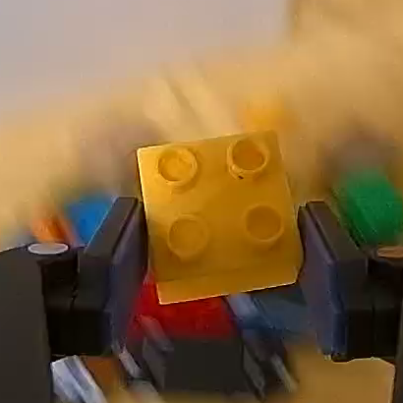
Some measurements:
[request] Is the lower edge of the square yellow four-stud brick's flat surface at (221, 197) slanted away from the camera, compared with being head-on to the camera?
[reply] No.
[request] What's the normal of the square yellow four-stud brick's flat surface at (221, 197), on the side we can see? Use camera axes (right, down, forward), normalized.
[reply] (-0.04, -0.27, -0.96)
